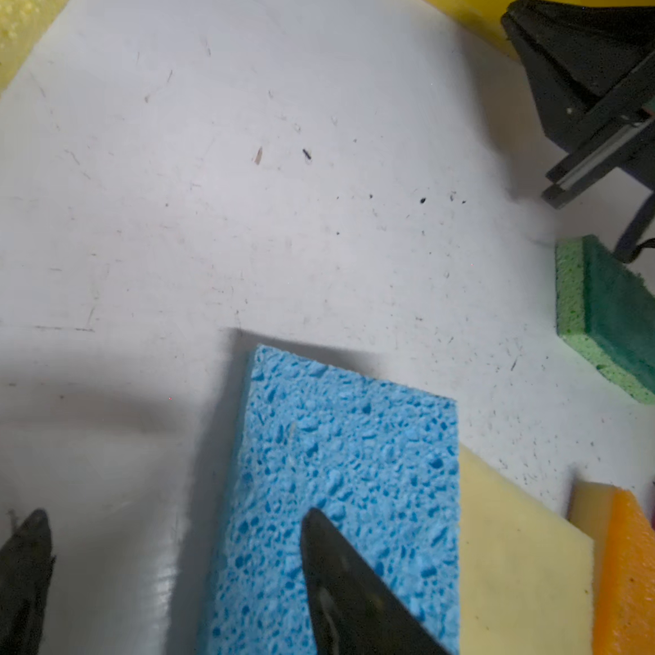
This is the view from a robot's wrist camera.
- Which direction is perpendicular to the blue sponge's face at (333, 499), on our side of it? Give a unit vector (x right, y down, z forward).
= (0.55, -0.23, -0.80)
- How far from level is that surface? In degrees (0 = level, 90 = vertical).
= 13 deg.
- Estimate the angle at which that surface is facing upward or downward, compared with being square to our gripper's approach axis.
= 42 deg up.
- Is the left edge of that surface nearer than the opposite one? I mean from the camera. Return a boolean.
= True
